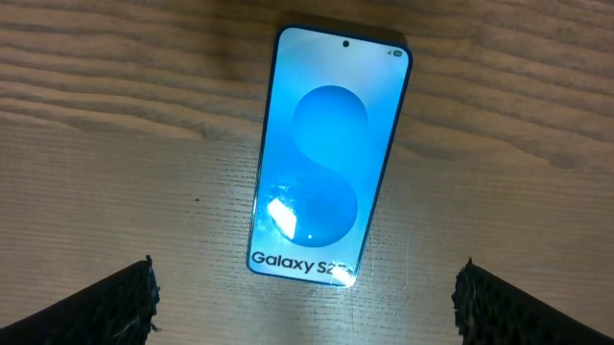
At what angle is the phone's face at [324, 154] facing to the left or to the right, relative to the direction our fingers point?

0°

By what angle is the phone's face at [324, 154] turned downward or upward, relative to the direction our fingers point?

Upward by 8°

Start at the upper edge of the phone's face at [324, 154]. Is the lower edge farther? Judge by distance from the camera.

Yes

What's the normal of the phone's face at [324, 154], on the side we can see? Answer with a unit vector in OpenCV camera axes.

x=-0.01, y=0.31, z=-0.95

